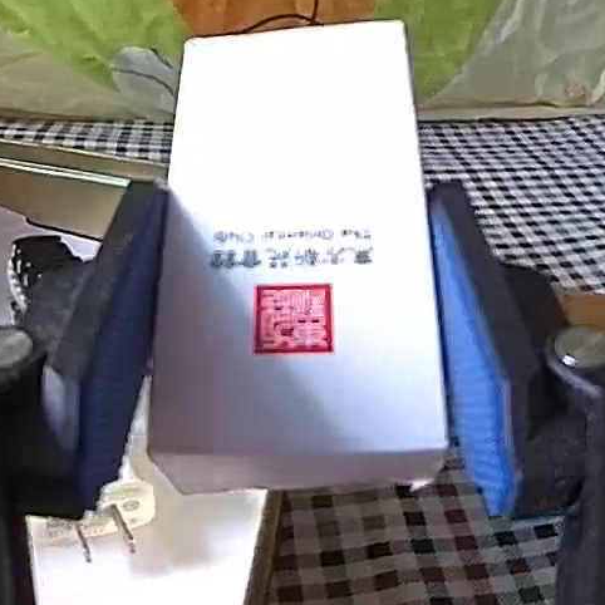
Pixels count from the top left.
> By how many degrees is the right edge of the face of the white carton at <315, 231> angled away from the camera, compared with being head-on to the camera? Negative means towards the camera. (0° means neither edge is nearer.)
-5
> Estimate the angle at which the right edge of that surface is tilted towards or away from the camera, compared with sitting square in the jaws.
Towards the camera by 6°.
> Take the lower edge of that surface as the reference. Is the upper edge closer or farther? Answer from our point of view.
Farther.
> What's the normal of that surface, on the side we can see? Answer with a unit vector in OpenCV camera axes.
x=-0.09, y=-0.36, z=-0.93
